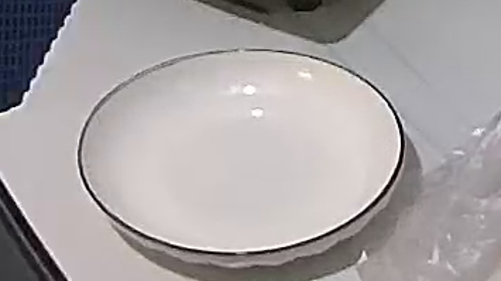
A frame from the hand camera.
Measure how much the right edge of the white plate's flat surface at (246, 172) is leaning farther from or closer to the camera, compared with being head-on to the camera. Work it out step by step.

Normal (right, down, forward): x=-0.15, y=-0.72, z=-0.68
Result: closer to the camera by 13 degrees

